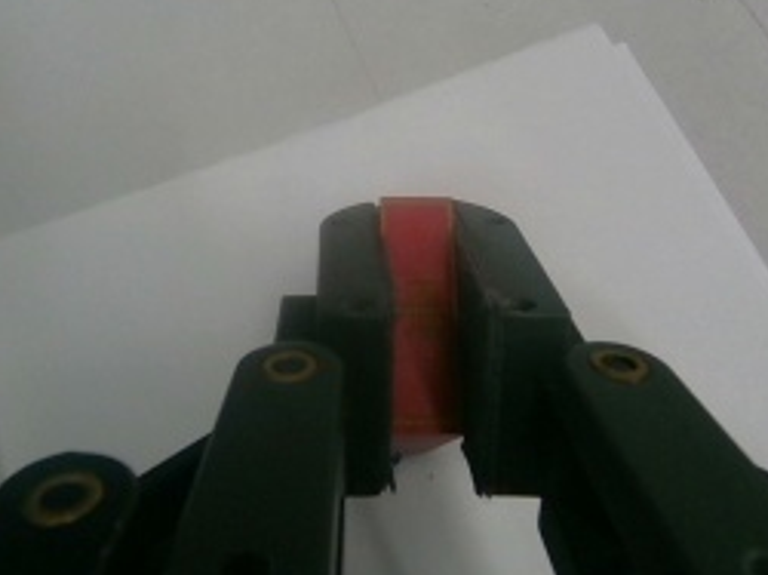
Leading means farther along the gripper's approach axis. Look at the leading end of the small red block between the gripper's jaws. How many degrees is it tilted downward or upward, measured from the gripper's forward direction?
up by 43 degrees

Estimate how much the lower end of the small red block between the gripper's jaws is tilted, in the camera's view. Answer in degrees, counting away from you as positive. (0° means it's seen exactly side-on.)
-21

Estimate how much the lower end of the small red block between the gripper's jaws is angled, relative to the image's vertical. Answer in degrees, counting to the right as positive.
1

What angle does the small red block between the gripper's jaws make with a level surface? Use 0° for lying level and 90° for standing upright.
6 degrees

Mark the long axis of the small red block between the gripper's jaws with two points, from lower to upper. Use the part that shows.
(427, 450) and (423, 197)

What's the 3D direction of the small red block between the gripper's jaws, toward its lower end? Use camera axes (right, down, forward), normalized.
[-0.02, 0.92, -0.40]

